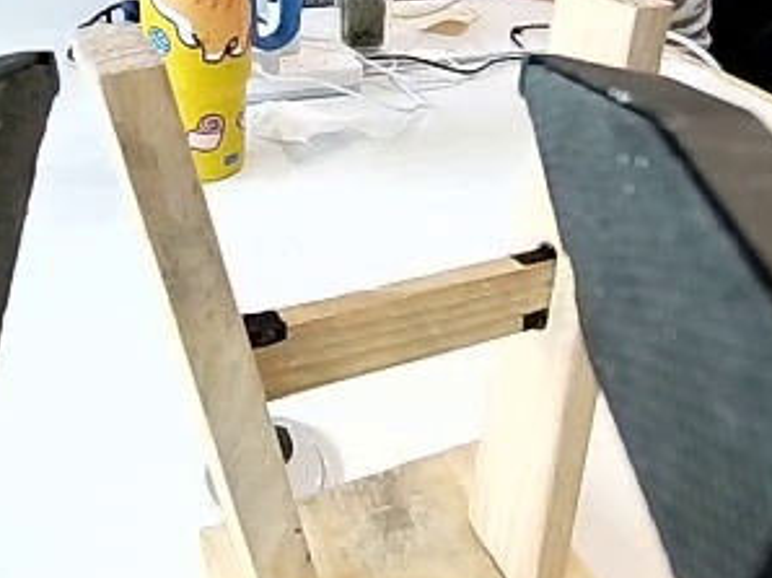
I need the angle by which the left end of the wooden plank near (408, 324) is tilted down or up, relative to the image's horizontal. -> 15° down.
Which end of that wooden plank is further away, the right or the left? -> The right end.
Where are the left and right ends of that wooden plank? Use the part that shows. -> (256, 363) and (564, 283)
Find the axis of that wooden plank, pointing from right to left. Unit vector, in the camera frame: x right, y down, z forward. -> (-0.91, 0.23, -0.33)
